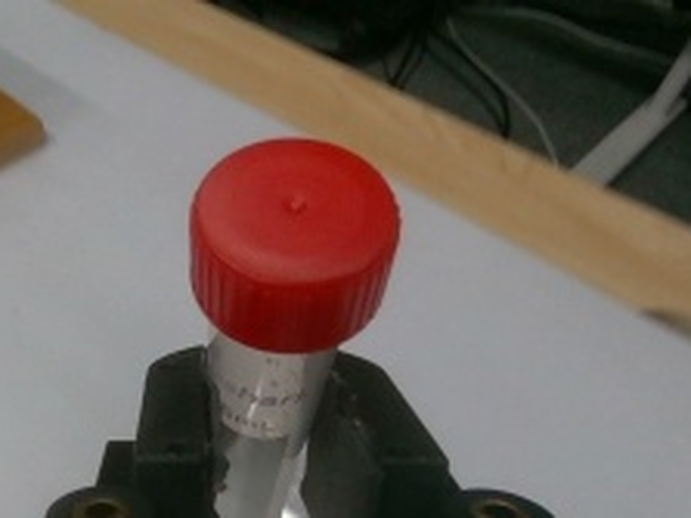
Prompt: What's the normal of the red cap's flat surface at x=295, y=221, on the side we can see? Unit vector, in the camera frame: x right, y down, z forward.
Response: x=0.19, y=-0.55, z=-0.81

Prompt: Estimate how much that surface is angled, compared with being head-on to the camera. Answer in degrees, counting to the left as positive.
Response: -9

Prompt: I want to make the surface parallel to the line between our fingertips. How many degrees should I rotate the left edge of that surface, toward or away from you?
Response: 0 degrees

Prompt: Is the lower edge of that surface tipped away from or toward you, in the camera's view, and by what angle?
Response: toward by 37 degrees

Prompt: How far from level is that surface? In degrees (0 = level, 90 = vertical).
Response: 11 degrees

